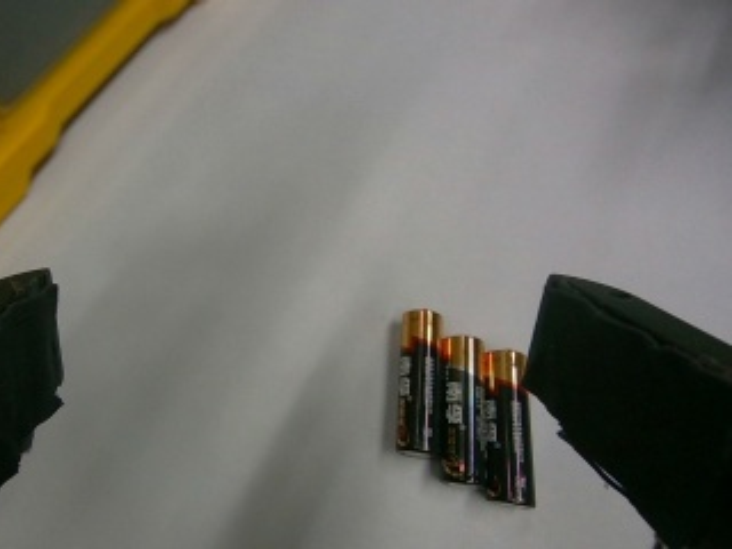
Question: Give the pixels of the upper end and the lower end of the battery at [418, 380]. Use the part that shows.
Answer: [422, 309] and [413, 455]

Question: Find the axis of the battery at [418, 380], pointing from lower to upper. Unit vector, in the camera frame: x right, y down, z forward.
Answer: (0.09, -0.92, 0.39)

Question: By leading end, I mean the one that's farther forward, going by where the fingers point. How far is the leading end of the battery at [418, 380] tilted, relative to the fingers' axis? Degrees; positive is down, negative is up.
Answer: -51

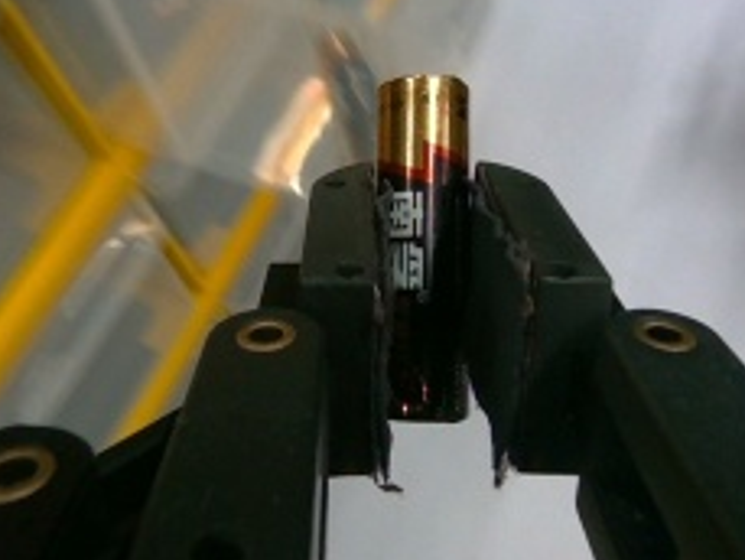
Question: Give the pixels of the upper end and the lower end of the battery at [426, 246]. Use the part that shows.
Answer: [421, 76] and [432, 421]

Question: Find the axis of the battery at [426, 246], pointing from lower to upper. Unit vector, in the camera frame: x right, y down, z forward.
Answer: (-0.03, -0.99, -0.12)

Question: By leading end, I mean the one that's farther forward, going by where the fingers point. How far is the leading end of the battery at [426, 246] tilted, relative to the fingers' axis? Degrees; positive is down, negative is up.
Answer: -73

